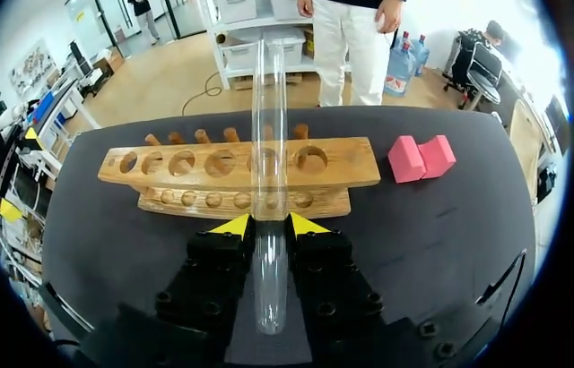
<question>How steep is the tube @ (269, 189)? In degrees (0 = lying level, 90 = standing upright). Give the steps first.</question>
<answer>Ends: upper (270, 40); lower (272, 334)
Axis, lower to upper (right, down, forward): (-0.02, -1.00, 0.03)
Up: (-0.01, -0.40, -0.92)
Result: 22°.</answer>
